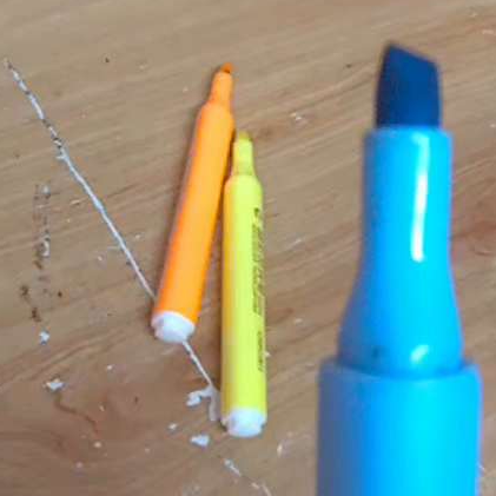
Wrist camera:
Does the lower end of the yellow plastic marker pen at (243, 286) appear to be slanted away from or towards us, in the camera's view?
towards
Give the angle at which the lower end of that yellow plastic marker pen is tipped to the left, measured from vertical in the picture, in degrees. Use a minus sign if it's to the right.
0
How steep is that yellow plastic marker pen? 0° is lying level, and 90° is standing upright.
0°
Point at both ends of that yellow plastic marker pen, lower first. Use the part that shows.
(244, 436) and (242, 133)
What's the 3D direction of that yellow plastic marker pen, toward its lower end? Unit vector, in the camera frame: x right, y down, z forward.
(0.00, 0.85, -0.53)
